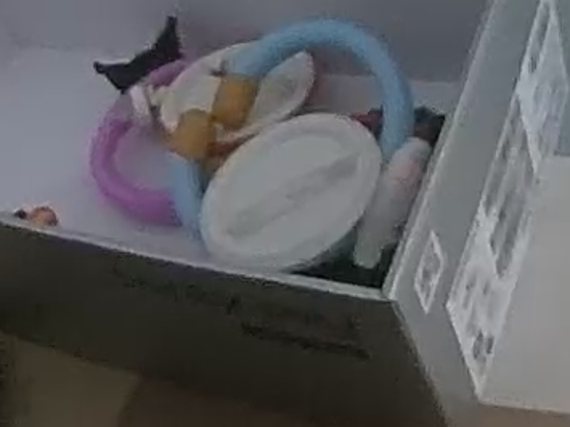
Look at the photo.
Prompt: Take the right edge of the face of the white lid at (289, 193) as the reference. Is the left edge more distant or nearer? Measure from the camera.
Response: more distant

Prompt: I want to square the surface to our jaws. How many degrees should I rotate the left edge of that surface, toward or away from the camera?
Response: turn it toward the camera by 26 degrees

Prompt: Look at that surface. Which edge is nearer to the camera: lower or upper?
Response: the lower edge

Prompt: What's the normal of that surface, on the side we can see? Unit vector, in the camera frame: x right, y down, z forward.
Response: (-0.39, -0.54, -0.74)

